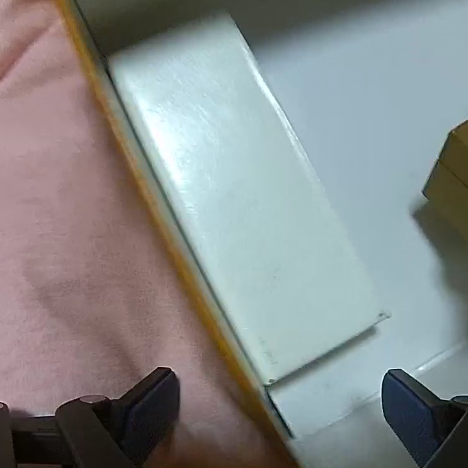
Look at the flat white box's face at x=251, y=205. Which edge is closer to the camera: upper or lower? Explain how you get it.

Normal (right, down, forward): (0.08, -0.14, -0.99)
Result: lower

